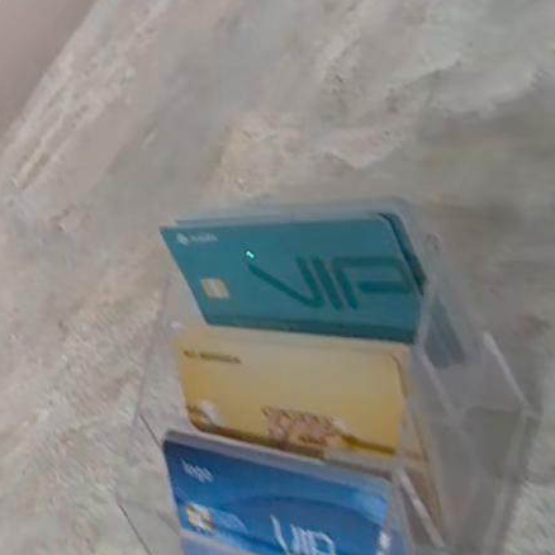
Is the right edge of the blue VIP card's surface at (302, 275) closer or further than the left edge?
Closer.

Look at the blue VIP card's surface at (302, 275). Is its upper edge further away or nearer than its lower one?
Nearer.

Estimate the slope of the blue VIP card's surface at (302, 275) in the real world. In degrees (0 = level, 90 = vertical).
62 degrees.

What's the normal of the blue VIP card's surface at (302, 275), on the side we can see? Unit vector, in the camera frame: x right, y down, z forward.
x=-0.52, y=0.53, z=-0.67

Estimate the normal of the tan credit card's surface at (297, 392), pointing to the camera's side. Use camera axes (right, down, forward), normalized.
x=-0.59, y=0.28, z=-0.76

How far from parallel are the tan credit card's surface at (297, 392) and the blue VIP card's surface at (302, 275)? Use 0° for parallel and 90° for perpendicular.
16 degrees.

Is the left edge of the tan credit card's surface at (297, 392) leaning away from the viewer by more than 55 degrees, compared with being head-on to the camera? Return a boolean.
False

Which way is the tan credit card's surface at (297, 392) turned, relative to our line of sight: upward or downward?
Downward.

